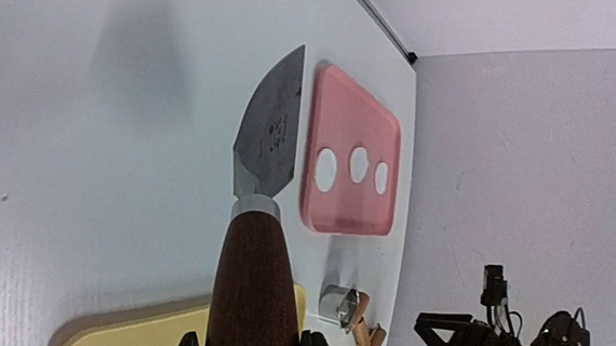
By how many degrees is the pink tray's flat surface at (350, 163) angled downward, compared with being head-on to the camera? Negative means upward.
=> 5
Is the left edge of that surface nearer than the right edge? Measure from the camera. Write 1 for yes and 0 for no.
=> 1
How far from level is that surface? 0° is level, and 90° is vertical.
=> 0°
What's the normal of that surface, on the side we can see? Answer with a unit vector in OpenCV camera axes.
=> x=0.84, y=0.05, z=-0.54
